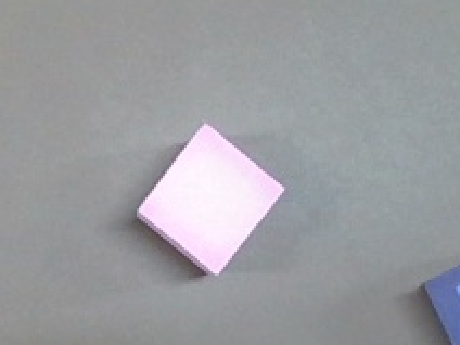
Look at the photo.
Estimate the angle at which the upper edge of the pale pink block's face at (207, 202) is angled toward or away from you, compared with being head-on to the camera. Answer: away by 5°
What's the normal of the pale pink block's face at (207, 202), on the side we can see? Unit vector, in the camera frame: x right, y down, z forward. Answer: (0.08, -0.12, -0.99)
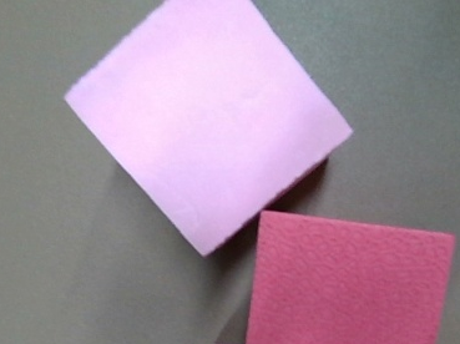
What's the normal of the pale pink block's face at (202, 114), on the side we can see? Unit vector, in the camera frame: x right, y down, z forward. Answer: (-0.07, -0.06, -1.00)
